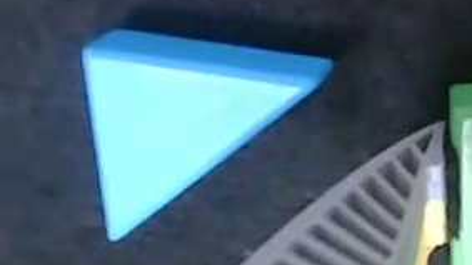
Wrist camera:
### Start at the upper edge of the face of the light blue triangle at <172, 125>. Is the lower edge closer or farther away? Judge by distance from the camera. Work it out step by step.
Normal (right, down, forward): (-0.32, 0.52, -0.79)
Result: farther away

